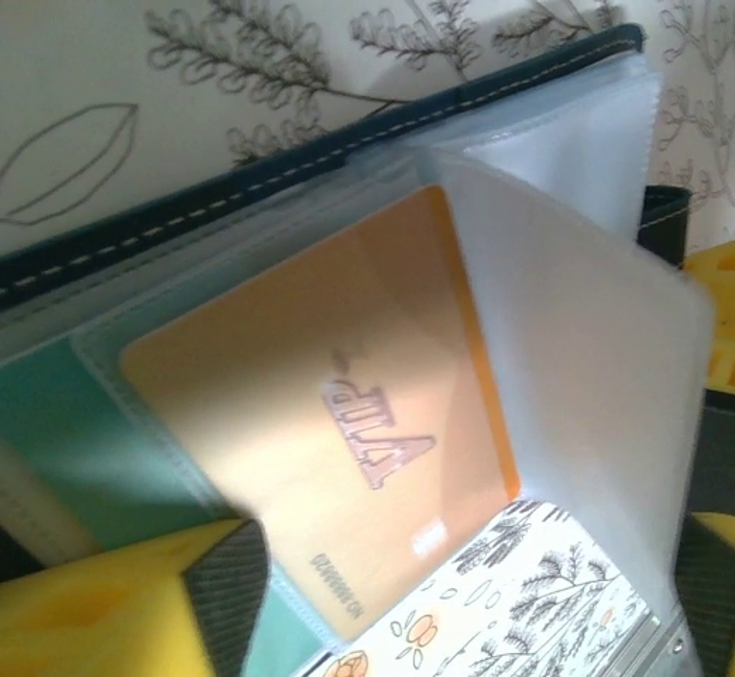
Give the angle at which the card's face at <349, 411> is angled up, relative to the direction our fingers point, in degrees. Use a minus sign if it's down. -1
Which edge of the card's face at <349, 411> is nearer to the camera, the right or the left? left
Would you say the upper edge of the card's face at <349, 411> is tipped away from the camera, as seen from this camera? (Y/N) N
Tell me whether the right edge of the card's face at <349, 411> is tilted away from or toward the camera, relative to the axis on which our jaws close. away
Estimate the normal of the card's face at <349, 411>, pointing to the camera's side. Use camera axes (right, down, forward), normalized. [0.51, 0.34, -0.79]
